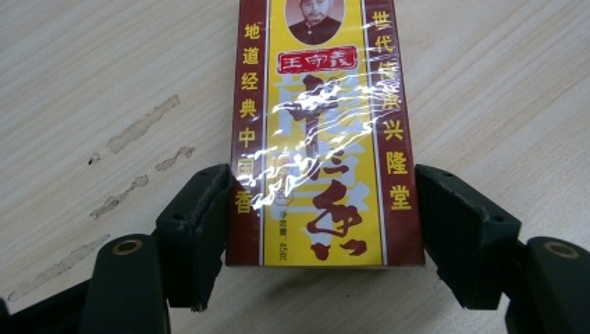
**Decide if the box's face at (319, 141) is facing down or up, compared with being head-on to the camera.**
up

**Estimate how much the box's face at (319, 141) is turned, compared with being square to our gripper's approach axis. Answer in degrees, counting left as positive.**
6

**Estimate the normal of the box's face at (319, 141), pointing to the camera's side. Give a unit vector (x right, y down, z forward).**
[-0.09, -0.27, -0.96]

